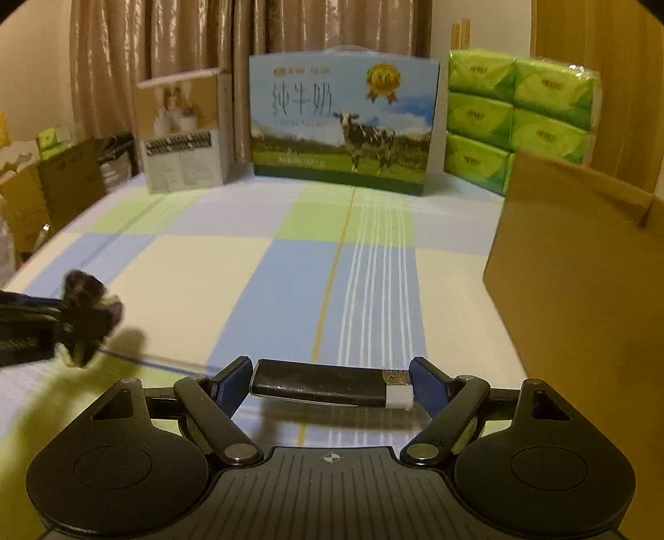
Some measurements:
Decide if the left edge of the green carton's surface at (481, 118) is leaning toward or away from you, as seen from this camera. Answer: Away from me
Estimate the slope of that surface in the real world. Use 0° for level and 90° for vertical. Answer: 87°
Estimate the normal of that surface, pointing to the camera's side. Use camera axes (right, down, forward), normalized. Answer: x=-0.80, y=0.38, z=-0.47
